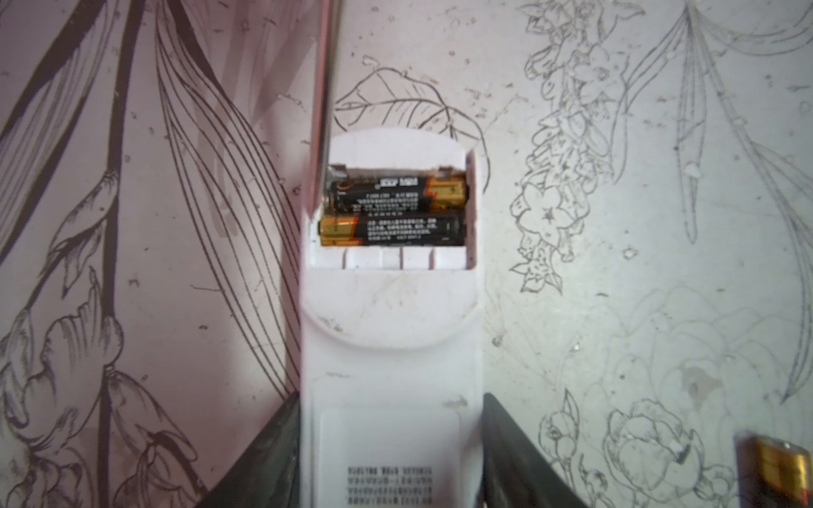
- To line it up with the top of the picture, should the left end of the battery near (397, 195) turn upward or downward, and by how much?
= turn it 3 degrees up
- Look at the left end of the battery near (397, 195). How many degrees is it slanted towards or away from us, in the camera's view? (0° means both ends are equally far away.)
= 1 degree towards
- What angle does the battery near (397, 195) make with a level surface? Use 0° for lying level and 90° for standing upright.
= 0 degrees
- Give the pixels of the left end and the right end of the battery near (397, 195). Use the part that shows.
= (327, 198) and (467, 192)
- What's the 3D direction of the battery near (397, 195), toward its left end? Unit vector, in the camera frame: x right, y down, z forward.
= x=-1.00, y=0.04, z=-0.04
